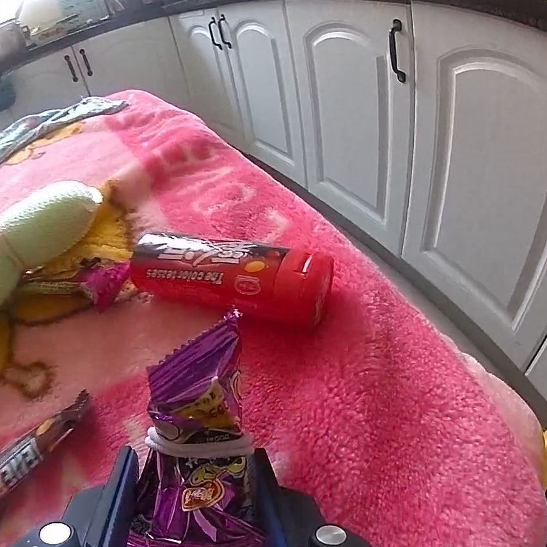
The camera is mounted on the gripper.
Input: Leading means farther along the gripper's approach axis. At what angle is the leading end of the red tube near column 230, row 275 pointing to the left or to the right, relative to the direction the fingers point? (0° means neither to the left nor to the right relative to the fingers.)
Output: 58° to the left
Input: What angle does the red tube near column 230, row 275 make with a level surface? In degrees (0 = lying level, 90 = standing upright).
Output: 1°
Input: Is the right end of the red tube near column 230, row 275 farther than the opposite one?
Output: No
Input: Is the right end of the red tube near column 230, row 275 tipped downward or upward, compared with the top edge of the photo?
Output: Downward
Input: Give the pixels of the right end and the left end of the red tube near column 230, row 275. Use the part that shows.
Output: column 329, row 295 and column 131, row 259
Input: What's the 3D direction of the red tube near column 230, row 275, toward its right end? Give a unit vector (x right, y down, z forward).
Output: (0.93, 0.17, -0.33)
